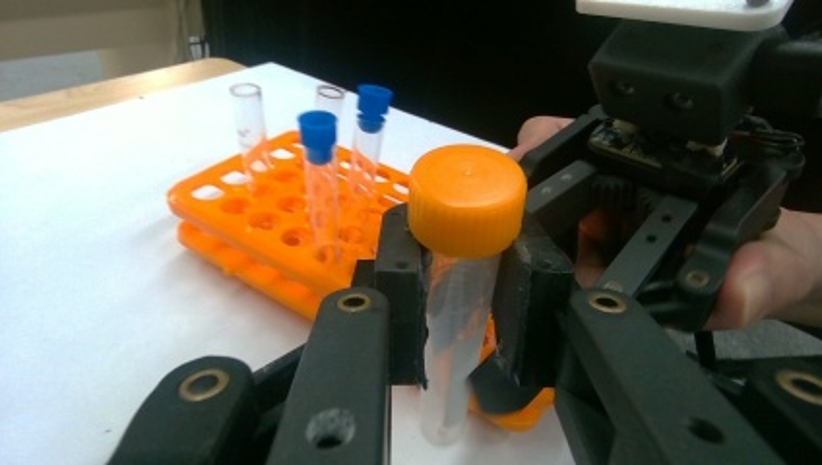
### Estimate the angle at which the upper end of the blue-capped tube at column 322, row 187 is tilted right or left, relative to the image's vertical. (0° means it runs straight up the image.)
left by 3 degrees

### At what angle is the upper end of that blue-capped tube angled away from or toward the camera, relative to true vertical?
toward by 3 degrees

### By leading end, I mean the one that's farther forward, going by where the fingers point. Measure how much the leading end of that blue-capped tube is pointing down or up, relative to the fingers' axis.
down by 65 degrees

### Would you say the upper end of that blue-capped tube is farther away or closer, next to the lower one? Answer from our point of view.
closer

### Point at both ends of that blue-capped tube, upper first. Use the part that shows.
column 318, row 111 and column 326, row 261

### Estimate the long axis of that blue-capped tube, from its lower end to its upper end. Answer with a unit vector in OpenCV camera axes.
[0.10, -0.74, -0.67]

